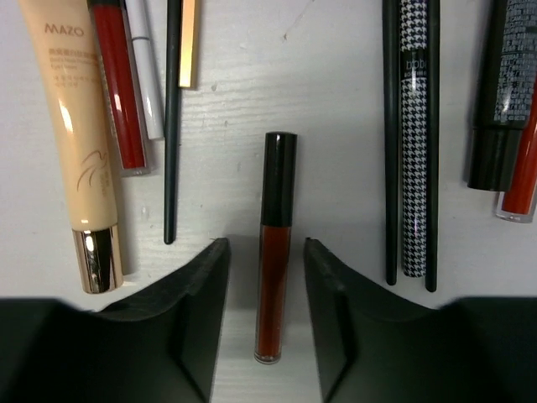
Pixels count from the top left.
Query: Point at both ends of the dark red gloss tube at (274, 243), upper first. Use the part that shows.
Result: (282, 132) and (266, 363)
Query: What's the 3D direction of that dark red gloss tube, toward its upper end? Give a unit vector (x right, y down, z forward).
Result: x=0.06, y=-0.98, z=-0.21
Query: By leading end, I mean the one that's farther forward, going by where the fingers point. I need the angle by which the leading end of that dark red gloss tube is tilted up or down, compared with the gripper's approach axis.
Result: 53° up.
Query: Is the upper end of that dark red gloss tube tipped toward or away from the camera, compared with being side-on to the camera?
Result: Toward.
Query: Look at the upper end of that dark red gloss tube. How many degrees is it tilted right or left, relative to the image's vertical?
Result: 4° right.
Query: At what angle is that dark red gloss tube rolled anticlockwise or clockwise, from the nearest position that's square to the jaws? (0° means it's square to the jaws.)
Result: 5° clockwise.
